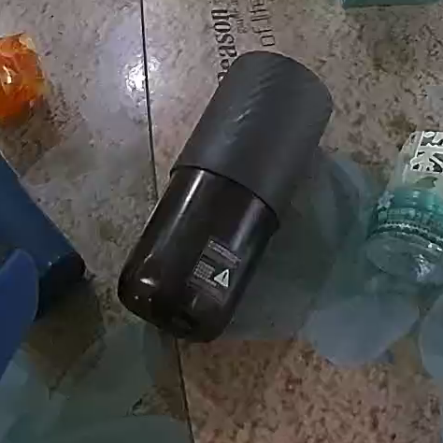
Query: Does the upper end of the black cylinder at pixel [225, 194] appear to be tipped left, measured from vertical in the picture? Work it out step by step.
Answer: Ends: upper [292, 60]; lower [158, 326]
Result: nope
